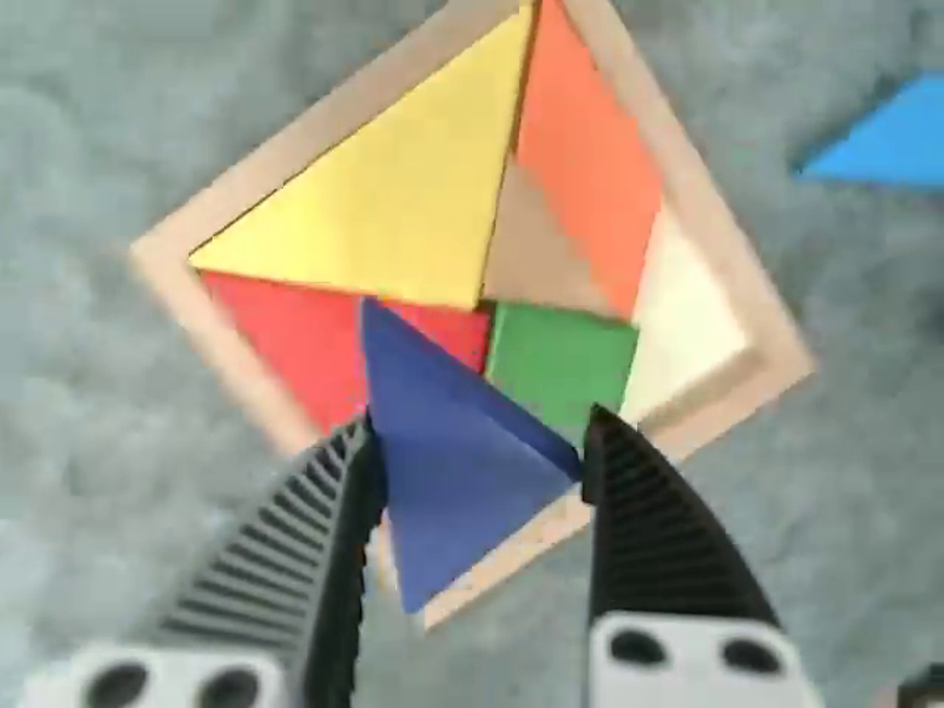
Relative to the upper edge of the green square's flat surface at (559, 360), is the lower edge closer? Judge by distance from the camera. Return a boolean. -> false
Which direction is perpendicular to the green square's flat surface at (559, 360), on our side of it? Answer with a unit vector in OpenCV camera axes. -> x=0.03, y=0.20, z=-0.98
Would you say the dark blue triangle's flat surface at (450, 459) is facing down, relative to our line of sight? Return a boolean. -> true
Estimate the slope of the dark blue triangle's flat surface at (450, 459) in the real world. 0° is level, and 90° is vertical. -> 16 deg
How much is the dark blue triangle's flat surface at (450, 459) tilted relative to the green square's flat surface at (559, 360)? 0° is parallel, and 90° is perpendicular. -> 16 deg
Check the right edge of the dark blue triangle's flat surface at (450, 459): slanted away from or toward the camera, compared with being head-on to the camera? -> toward
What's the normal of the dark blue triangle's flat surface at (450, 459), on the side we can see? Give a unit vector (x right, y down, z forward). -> x=-0.13, y=0.41, z=-0.90
